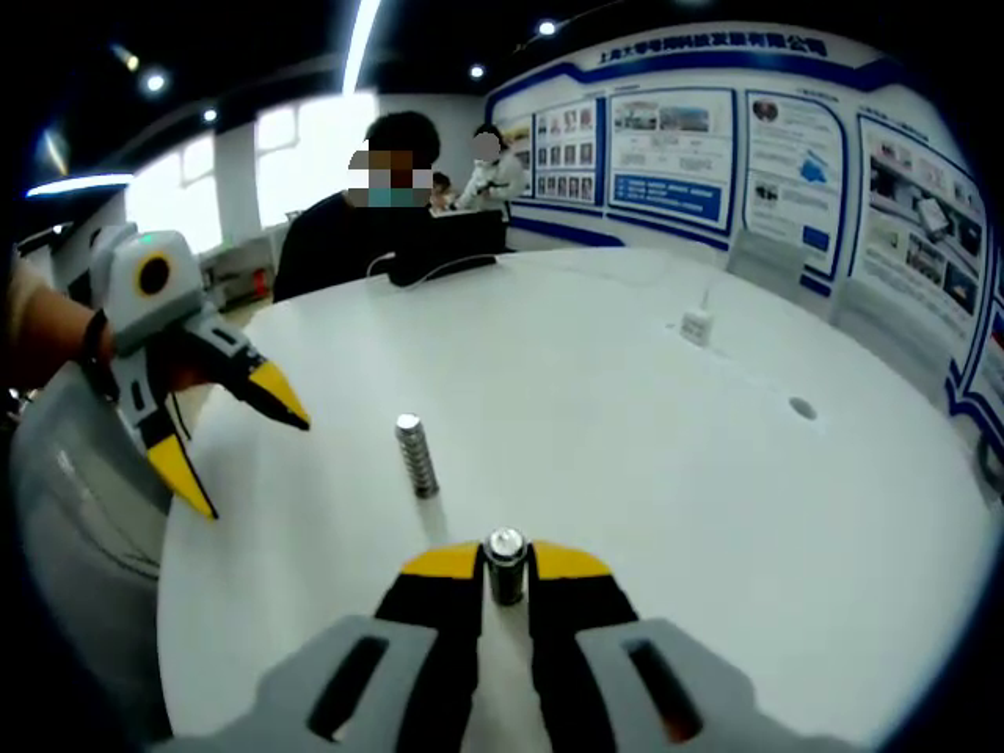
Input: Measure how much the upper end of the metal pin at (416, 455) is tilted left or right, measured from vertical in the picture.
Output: 16° left
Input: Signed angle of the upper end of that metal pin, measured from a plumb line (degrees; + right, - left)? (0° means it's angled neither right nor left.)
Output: -1
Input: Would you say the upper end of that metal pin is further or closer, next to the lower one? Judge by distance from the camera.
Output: closer
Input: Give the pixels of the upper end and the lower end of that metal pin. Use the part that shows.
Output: (405, 414) and (429, 497)
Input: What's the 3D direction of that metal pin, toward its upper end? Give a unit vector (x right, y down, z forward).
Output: [-0.02, -0.83, -0.56]
